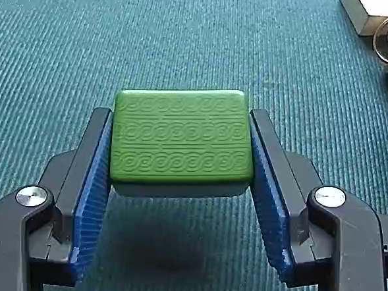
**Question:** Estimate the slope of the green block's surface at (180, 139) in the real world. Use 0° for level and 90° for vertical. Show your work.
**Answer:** Normal (right, down, forward): [0.04, -0.35, -0.93]
Up: [0.14, -0.46, -0.88]
Result: 9 degrees

